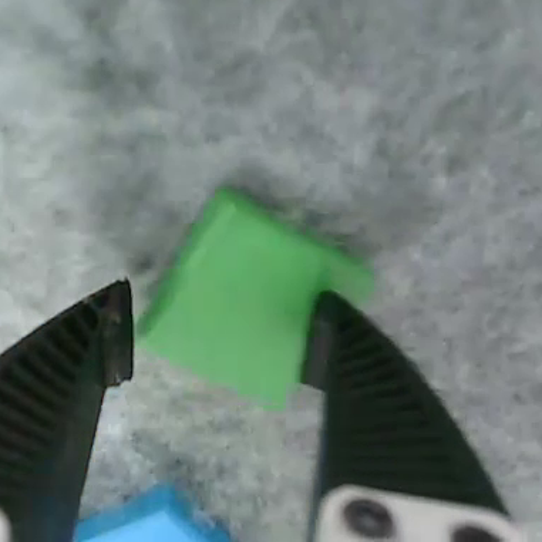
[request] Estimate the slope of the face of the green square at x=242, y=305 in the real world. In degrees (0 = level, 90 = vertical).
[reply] 7°
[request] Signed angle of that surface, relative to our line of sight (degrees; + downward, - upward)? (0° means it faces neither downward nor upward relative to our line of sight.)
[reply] 36
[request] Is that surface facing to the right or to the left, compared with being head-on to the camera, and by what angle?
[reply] To the right by 11°
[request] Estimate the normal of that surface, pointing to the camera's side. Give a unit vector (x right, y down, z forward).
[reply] [0.19, 0.54, -0.82]
